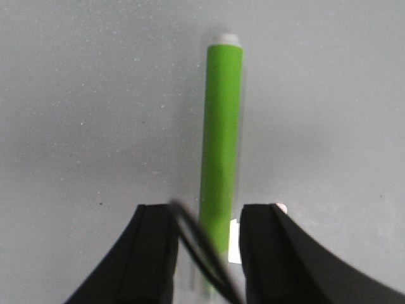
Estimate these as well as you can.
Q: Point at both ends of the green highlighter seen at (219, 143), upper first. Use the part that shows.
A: (226, 33) and (213, 253)
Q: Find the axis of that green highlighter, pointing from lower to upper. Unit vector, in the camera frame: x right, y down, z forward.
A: (0.05, -0.98, -0.17)
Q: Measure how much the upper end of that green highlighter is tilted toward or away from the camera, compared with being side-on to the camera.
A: 9° toward
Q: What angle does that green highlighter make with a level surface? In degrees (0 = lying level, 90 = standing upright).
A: 3°
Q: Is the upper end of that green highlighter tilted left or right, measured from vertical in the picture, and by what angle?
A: 3° right
